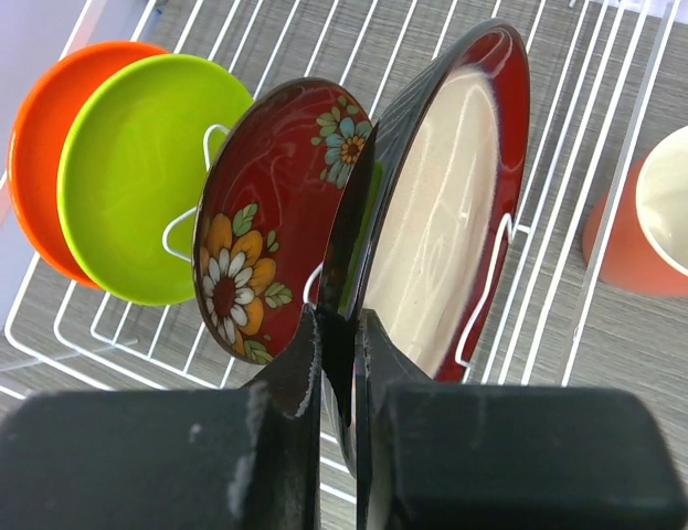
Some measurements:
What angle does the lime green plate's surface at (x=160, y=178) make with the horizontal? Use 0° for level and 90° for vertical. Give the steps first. Normal (right, down, forward): [0.78, 0.27, -0.57]
Up: [-0.16, -0.16, -0.97]
Result: 67 degrees
